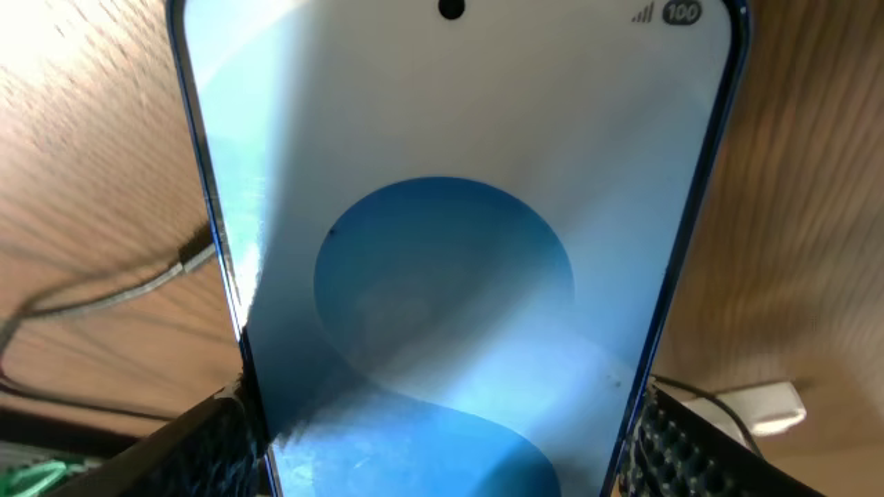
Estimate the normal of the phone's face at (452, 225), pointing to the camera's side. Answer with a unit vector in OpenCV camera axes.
x=-0.03, y=0.42, z=-0.91
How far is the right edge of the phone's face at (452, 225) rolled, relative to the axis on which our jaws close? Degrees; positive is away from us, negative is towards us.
-1
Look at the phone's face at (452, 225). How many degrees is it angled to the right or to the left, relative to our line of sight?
1 degree to the left
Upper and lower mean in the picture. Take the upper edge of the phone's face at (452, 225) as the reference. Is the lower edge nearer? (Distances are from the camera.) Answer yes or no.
no
